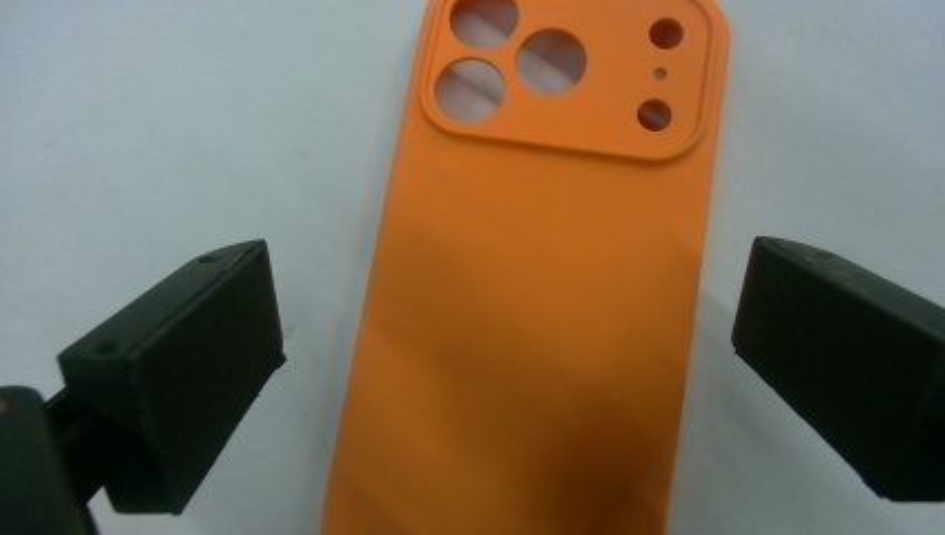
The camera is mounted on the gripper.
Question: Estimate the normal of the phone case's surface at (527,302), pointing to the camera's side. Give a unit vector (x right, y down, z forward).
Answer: (-0.09, -0.11, -0.99)

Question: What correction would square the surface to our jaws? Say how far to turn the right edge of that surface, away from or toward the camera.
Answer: Turn it 6° away from the camera

